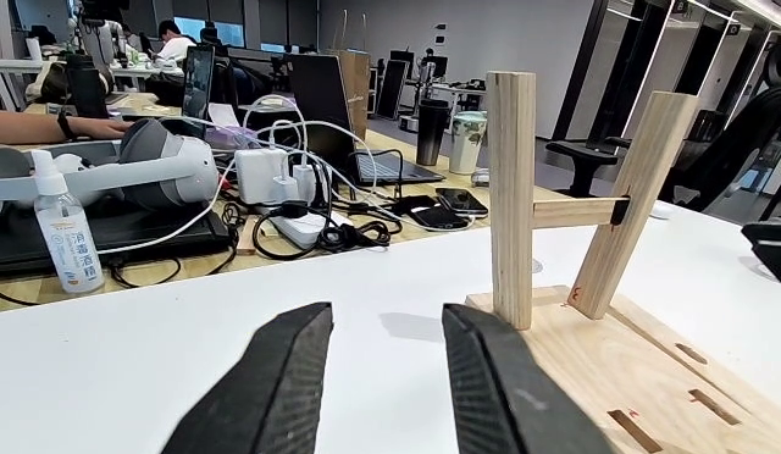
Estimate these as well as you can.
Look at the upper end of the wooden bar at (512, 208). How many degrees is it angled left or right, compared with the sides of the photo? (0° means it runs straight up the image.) 0°
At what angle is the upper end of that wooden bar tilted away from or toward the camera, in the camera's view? toward by 17°
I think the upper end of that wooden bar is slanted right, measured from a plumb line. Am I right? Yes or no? no
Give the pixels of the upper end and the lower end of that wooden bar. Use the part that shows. (511, 68) and (512, 328)
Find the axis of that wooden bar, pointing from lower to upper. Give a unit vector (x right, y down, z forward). x=-0.16, y=-0.95, z=-0.27
